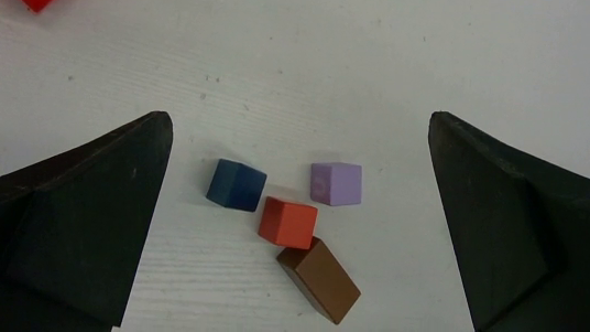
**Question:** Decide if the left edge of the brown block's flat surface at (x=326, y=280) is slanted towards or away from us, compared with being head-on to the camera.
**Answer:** towards us

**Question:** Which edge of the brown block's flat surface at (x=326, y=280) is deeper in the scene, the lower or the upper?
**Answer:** the lower edge

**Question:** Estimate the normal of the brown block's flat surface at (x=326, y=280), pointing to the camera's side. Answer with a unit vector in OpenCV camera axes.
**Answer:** [0.50, 0.12, -0.86]

